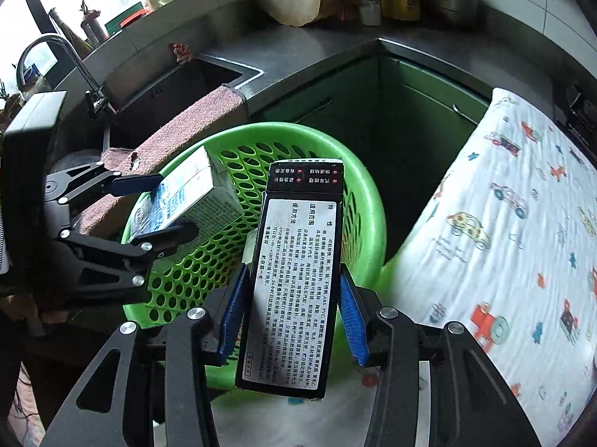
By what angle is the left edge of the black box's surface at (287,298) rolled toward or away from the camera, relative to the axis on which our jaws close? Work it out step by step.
Normal (right, down, forward): (-0.07, -0.35, -0.93)
Line between the fingertips: (1.00, 0.00, 0.04)
Result: Away by 6 deg.
